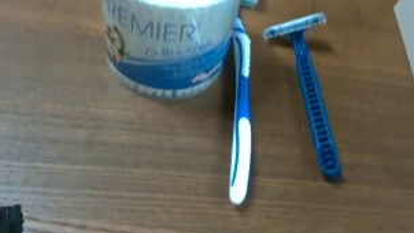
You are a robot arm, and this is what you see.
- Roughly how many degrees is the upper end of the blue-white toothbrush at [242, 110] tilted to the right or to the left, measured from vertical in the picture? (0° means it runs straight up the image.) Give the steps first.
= Ends: upper [243, 18]; lower [241, 204]
Result: to the right by 1°
